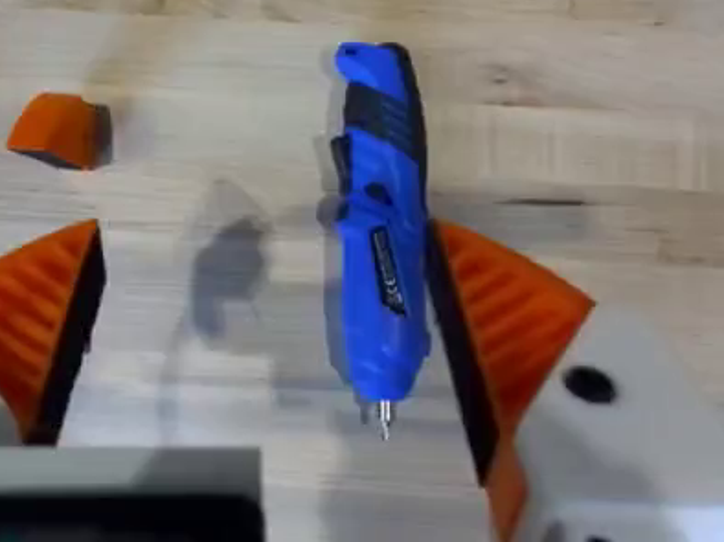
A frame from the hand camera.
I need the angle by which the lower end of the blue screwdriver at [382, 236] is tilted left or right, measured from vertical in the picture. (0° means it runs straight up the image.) Right by 1 deg
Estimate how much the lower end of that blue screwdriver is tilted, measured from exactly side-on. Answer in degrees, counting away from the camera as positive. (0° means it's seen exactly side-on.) -3
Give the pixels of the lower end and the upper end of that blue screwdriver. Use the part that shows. [385, 438] and [380, 41]
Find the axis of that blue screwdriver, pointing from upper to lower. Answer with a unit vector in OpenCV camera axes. [0.00, 1.00, 0.00]
